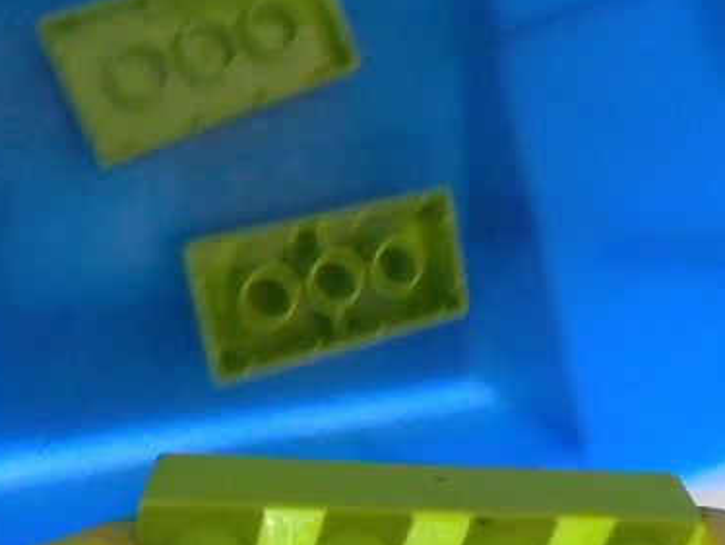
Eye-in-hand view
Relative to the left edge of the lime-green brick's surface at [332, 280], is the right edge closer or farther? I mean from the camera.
Farther.
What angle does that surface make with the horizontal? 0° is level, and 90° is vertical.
5°.
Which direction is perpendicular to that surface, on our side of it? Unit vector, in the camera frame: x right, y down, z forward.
x=0.30, y=0.05, z=-0.95
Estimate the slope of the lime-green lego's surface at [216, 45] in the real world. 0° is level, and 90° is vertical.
5°.
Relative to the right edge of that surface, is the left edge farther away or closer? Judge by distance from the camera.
Closer.
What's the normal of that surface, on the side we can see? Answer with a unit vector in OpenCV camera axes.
x=0.38, y=0.17, z=-0.91
